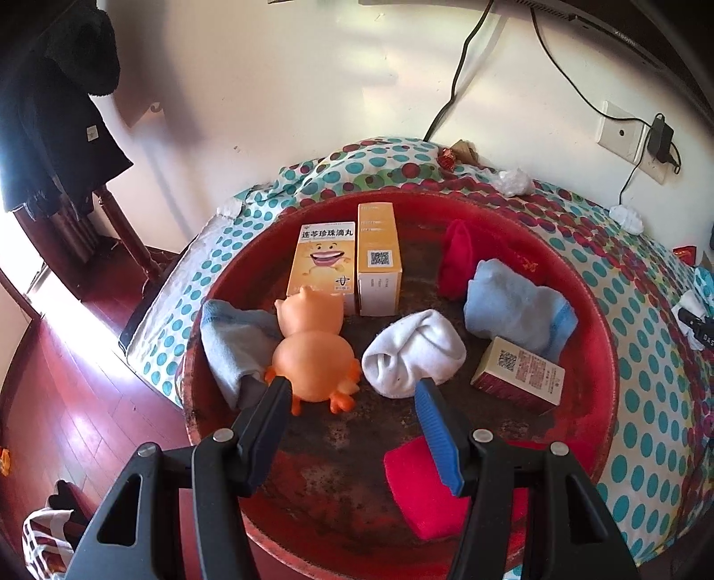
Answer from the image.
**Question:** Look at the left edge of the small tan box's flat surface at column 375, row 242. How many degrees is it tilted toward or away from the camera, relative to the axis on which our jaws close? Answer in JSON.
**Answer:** {"direction": "away", "degrees": 6}

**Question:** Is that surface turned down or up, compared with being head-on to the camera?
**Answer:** up

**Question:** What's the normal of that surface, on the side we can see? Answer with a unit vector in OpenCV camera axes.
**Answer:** (-0.08, -0.64, -0.77)

